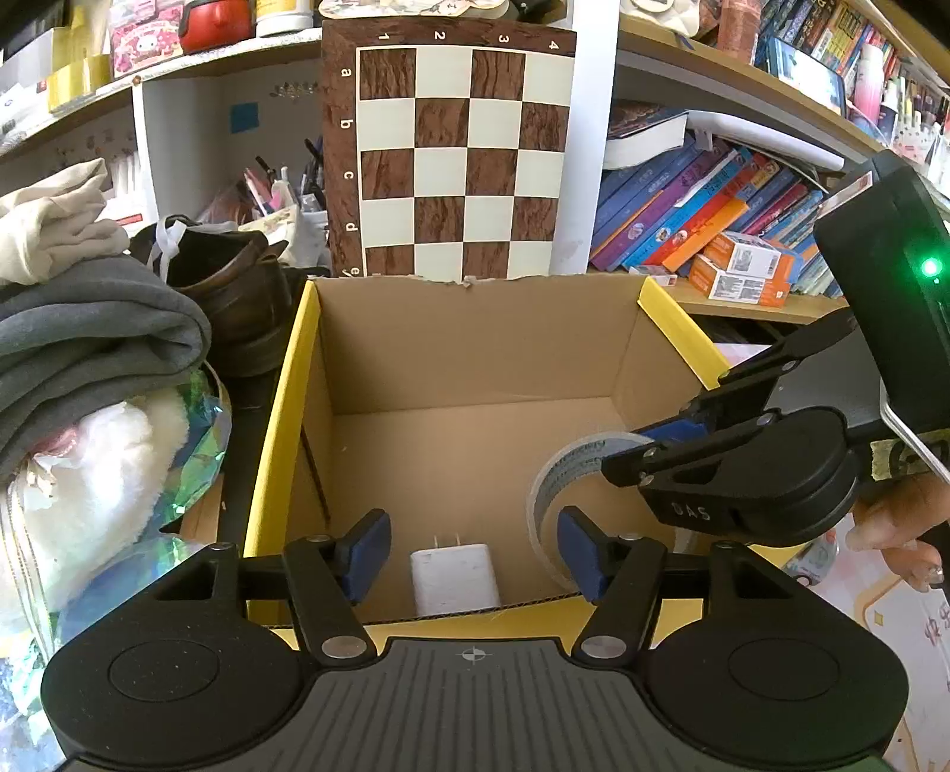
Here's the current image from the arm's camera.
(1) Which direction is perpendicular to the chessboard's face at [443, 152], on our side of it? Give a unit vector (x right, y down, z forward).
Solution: [0.20, 0.62, -0.76]
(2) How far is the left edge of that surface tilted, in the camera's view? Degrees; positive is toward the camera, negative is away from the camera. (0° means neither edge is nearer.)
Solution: 8
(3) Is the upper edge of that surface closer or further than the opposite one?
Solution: Closer.
